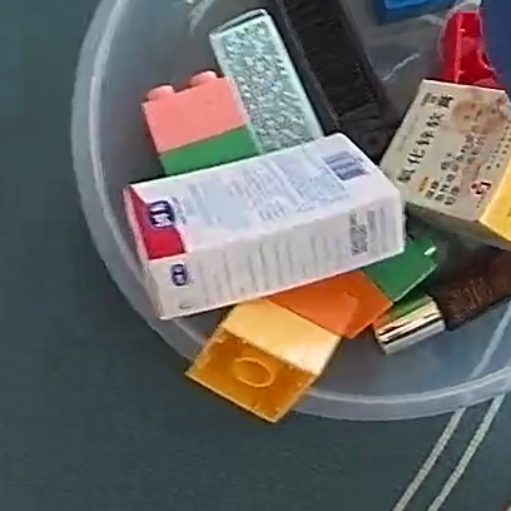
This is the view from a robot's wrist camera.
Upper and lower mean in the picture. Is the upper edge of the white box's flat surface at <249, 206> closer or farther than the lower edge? farther
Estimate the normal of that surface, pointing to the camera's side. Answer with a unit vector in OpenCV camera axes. [-0.14, -0.77, -0.62]
